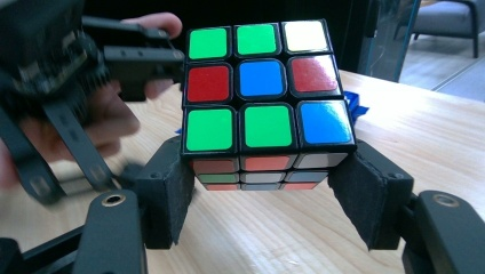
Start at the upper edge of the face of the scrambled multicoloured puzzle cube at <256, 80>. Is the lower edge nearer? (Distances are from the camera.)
yes

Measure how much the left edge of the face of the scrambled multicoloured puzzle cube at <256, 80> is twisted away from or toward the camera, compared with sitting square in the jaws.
away by 4°

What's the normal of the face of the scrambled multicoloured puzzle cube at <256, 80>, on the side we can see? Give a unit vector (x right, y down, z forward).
x=-0.05, y=-0.37, z=-0.93

